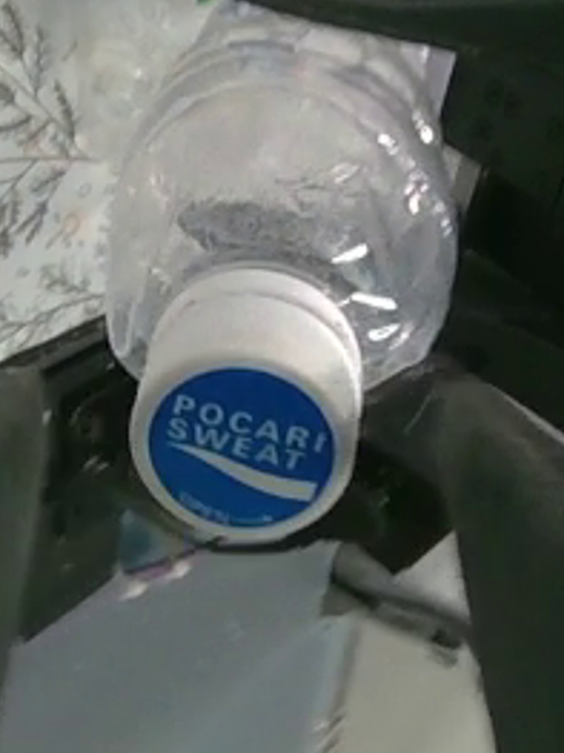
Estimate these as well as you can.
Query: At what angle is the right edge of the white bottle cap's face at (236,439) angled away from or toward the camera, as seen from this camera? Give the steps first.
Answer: Normal (right, down, forward): x=-0.06, y=0.45, z=-0.89
Result: 6° toward.
